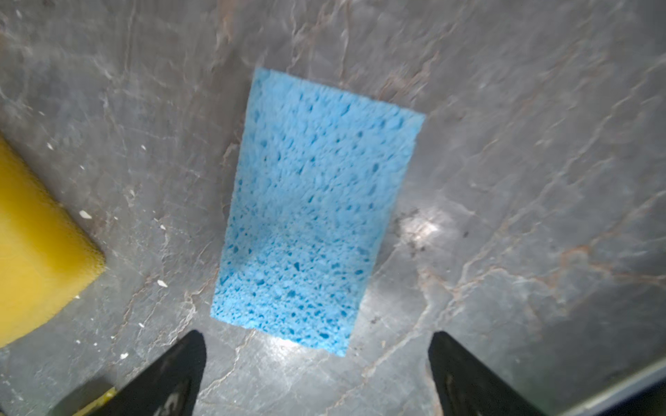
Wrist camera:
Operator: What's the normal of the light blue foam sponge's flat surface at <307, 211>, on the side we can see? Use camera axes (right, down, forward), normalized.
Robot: [-0.01, 0.20, -0.98]
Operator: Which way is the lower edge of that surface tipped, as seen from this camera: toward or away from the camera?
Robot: away
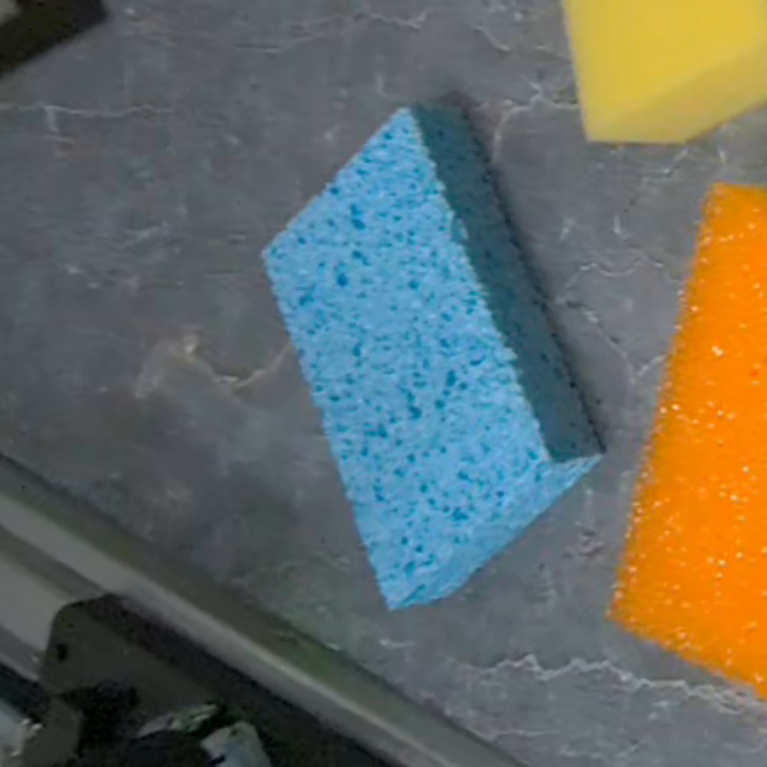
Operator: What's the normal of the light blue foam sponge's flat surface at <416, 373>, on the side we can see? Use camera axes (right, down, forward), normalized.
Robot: [-0.85, 0.06, -0.52]
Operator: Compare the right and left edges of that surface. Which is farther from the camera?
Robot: left
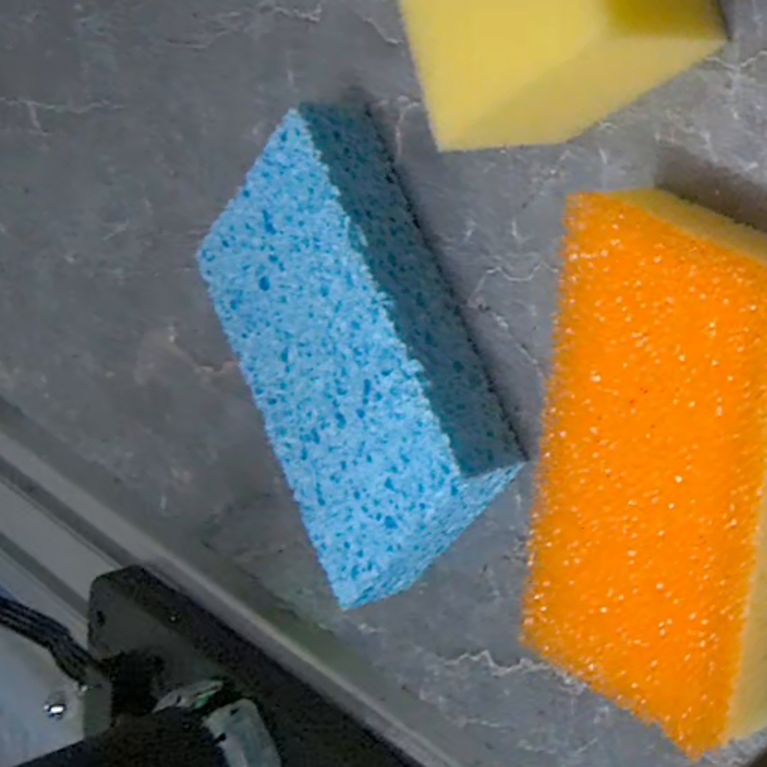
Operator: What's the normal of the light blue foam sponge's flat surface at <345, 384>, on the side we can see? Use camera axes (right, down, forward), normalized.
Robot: [-0.89, 0.17, -0.41]
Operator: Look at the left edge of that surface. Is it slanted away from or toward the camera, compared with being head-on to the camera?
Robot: away
